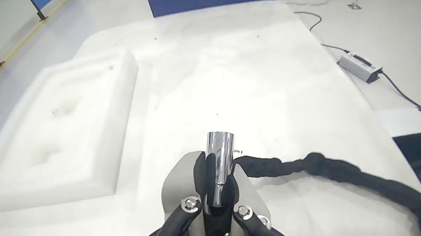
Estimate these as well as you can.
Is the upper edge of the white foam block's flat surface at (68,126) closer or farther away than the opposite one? farther away
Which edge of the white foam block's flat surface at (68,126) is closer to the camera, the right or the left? right
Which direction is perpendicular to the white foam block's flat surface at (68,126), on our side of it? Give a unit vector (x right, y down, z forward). [-0.18, -0.70, -0.69]
